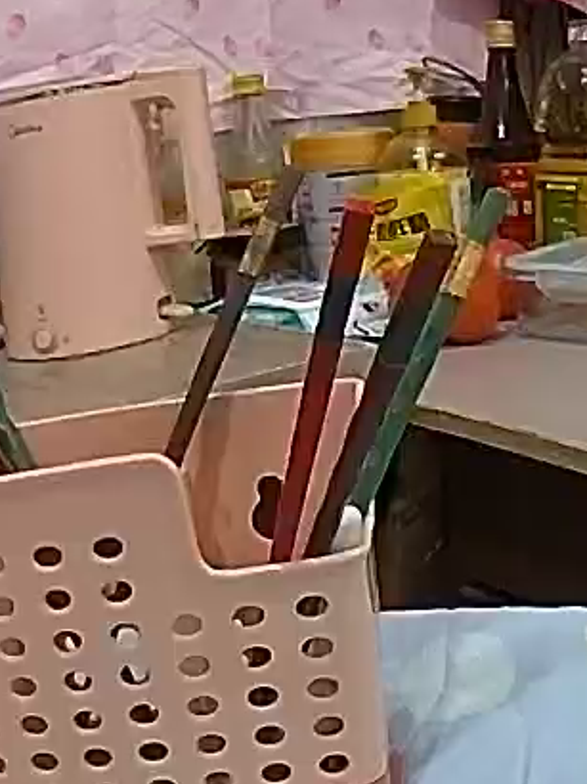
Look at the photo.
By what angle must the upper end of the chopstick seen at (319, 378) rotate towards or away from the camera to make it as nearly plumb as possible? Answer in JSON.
{"turn": "away", "degrees": 24}

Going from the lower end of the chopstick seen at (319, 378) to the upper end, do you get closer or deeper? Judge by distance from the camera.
closer

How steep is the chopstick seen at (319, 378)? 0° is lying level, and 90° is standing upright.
62 deg

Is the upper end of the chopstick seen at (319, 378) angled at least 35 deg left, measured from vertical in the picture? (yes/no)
no

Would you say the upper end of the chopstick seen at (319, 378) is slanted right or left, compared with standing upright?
right

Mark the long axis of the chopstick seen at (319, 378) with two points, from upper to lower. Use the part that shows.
(363, 198) and (279, 561)

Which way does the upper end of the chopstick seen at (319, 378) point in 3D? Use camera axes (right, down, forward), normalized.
(0.15, -0.78, -0.61)

